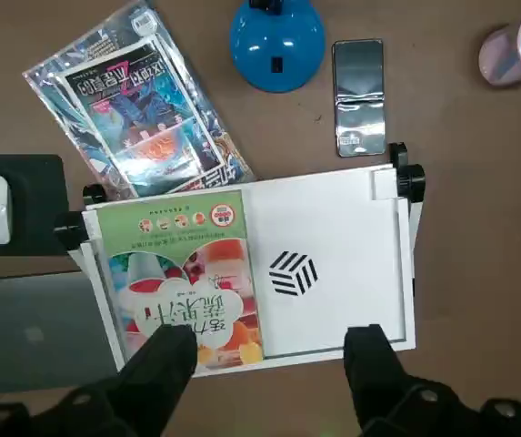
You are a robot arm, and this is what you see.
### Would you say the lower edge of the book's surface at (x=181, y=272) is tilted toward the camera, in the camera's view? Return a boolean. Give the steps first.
Normal (right, down, forward): x=-0.06, y=0.23, z=-0.97
Result: False

